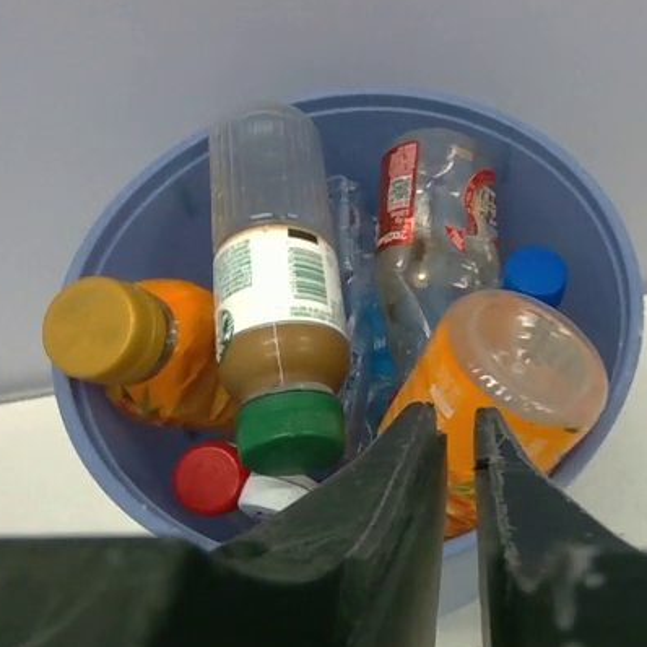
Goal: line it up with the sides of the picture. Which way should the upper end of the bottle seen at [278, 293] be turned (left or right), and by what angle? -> turn it right by 5°
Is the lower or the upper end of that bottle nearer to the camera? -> lower
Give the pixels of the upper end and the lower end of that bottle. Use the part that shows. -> [261, 104] and [295, 474]
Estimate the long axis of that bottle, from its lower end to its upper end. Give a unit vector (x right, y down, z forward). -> x=-0.10, y=-0.85, z=0.51
